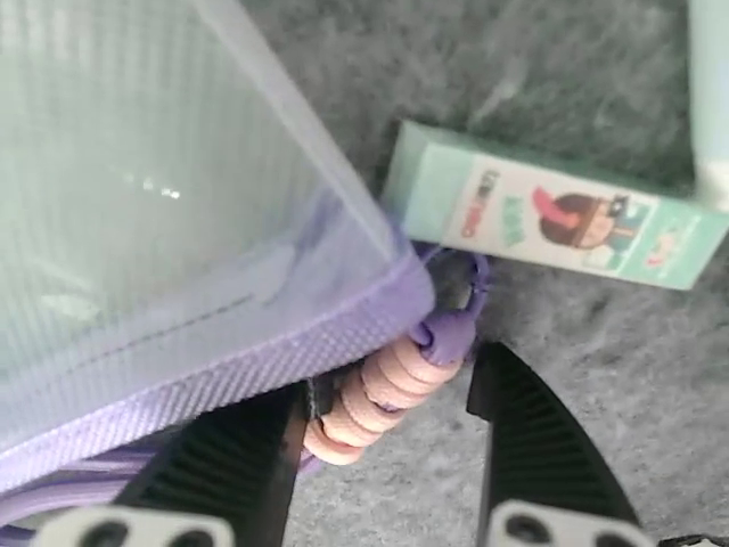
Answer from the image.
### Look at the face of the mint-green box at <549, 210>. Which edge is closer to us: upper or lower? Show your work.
Normal (right, down, forward): [0.06, 0.49, -0.87]
Result: the upper edge

